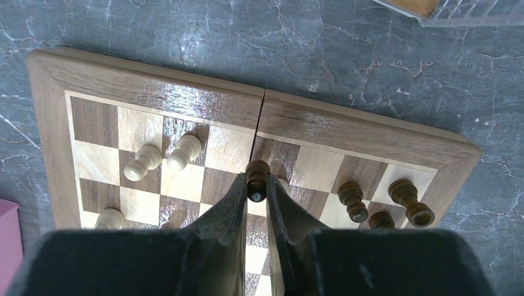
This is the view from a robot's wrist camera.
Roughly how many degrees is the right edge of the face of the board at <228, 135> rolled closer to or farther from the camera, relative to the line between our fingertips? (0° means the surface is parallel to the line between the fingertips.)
3° closer

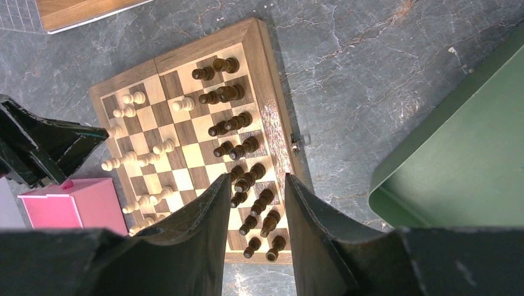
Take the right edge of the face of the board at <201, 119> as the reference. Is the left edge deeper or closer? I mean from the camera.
deeper

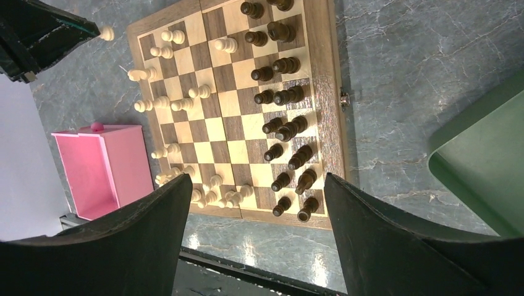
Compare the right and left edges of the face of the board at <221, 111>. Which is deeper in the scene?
left

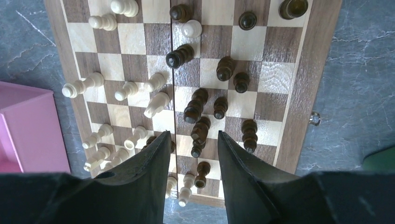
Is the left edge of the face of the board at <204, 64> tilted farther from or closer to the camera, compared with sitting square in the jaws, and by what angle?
13° farther

